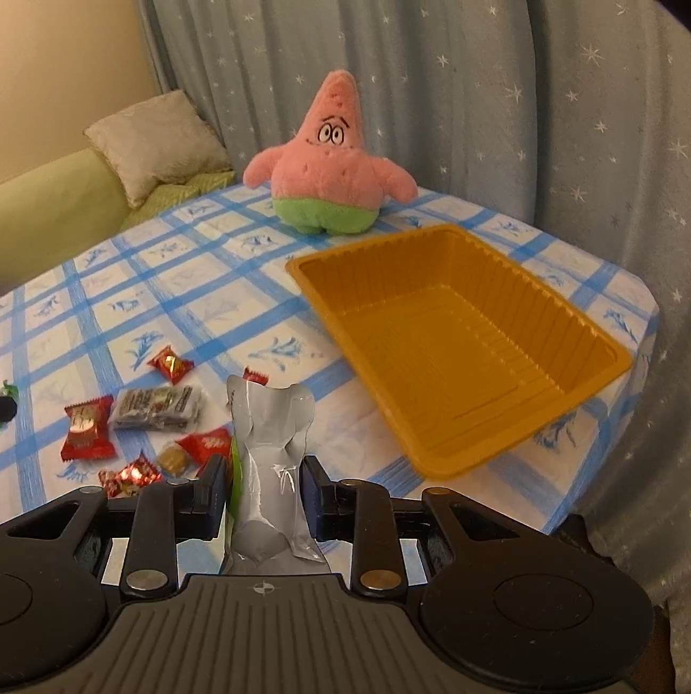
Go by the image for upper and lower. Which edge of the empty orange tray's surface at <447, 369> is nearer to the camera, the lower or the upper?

The lower edge.

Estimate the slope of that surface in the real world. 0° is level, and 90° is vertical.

1°.

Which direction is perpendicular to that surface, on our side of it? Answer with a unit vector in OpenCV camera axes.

[-0.05, -0.76, -0.65]

